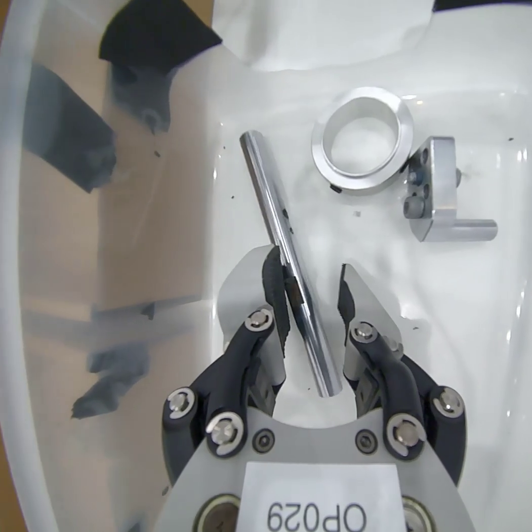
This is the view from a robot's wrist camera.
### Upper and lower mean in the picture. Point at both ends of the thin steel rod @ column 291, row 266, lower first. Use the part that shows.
column 332, row 396 and column 249, row 130

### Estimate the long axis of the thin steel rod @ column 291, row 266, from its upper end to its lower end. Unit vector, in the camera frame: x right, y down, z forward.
x=0.28, y=0.95, z=-0.16

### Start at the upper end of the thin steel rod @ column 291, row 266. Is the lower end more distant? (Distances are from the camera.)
Nope.

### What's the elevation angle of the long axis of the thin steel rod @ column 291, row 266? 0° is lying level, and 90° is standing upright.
2 degrees.

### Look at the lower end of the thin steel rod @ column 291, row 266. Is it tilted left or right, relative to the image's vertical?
Right.

